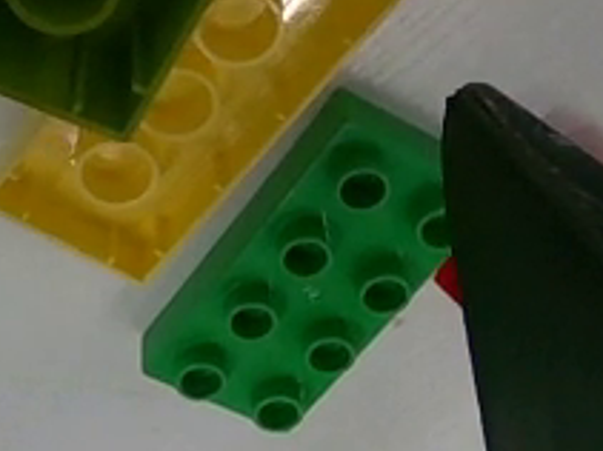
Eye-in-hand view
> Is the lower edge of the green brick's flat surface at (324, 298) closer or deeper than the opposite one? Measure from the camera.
deeper
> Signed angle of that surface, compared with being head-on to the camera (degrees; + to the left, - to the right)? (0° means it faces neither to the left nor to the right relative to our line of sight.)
-7
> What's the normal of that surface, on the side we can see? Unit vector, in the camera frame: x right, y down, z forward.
(0.07, 0.61, -0.79)
